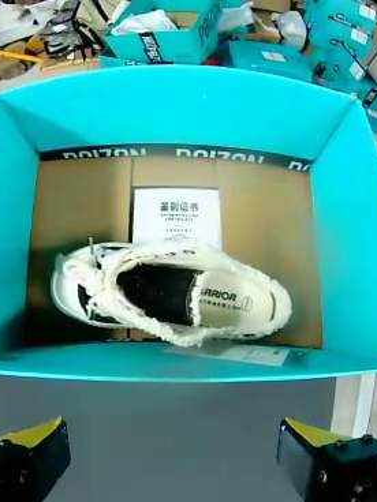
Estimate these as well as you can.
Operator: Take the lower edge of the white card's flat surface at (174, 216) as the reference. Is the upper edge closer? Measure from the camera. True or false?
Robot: false
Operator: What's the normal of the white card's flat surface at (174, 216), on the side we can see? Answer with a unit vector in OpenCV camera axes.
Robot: x=0.04, y=-0.22, z=-0.97
